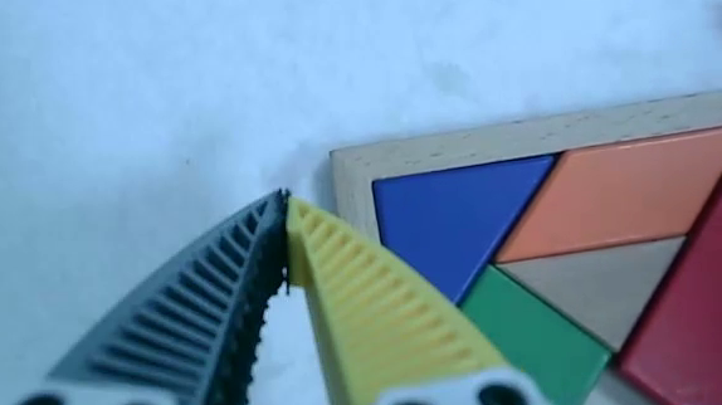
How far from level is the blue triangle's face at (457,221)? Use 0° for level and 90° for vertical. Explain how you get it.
Normal (right, down, forward): x=0.04, y=-0.11, z=-0.99
Up: x=0.05, y=-0.10, z=-0.99
Result: 1°
